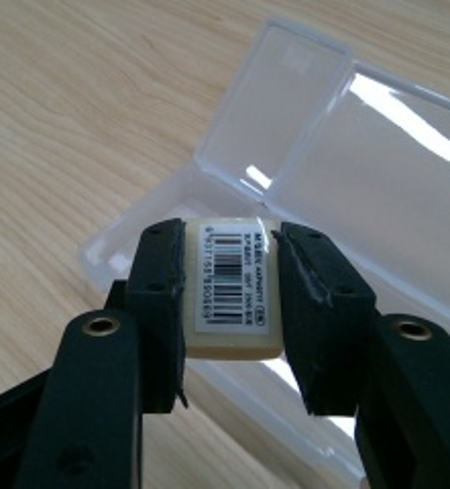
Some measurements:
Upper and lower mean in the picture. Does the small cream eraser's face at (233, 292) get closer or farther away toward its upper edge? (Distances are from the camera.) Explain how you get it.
Normal (right, down, forward): x=0.10, y=-0.43, z=-0.90
Result: farther away
